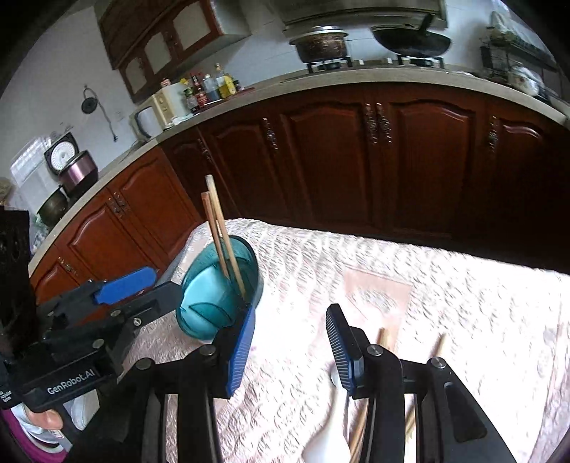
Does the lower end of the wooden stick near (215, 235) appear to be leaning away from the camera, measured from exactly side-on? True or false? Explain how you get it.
Ends: lower (227, 278); upper (204, 191)
Axis, upper to lower (right, down, forward): x=0.15, y=0.93, z=0.33
Result: true
